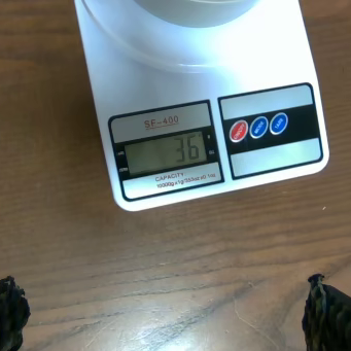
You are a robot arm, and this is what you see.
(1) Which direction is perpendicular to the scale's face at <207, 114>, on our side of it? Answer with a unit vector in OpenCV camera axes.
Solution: x=0.15, y=-0.01, z=-0.99
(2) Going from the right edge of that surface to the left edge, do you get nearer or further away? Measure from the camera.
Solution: nearer
